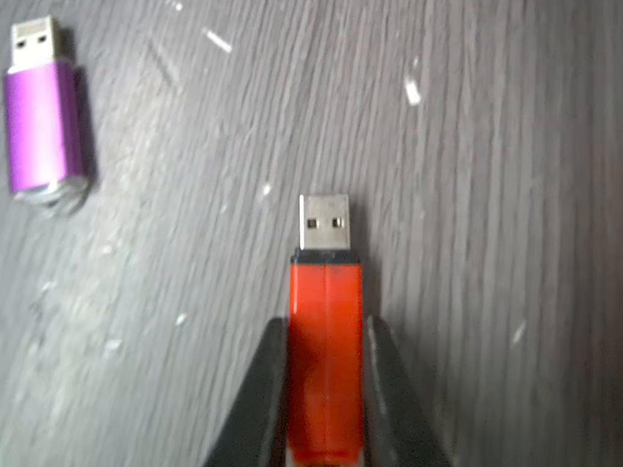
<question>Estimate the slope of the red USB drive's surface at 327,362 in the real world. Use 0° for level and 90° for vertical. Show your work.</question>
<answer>Normal (right, down, forward): [-0.07, 0.05, -1.00]
Up: [-0.07, 0.02, -1.00]
Result: 2°.</answer>
